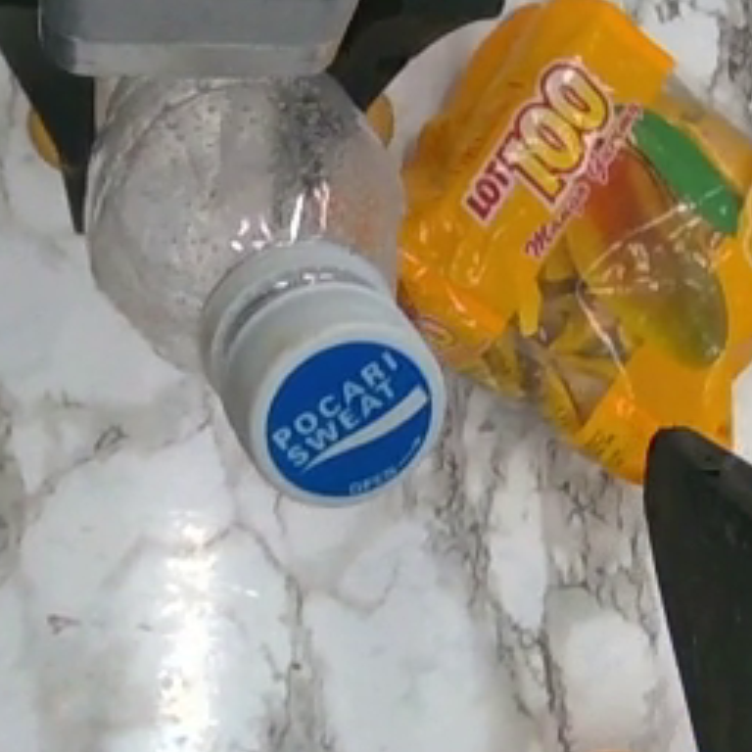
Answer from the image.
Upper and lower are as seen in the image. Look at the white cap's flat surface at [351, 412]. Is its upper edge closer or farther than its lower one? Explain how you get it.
Normal (right, down, forward): [0.26, 0.45, -0.85]
Result: closer

